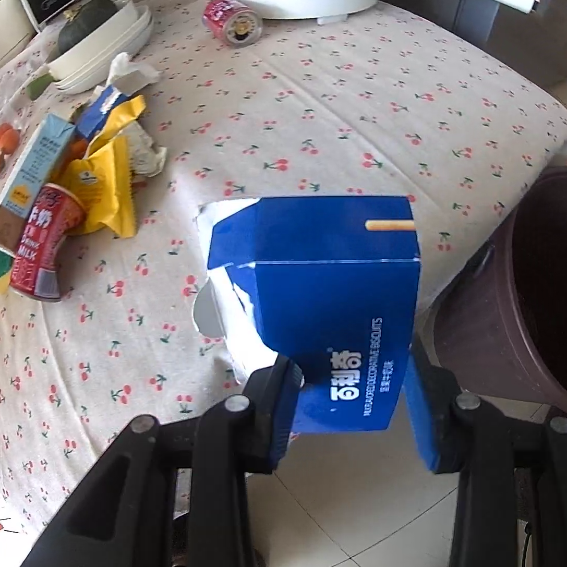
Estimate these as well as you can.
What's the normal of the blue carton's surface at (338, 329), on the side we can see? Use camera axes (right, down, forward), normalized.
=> [-0.14, 0.53, -0.84]
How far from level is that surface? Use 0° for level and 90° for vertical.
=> 53 deg
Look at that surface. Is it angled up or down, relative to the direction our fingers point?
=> Down
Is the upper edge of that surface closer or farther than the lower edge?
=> Closer
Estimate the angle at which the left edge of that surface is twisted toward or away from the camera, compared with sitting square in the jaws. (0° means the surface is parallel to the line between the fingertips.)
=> 2 deg toward
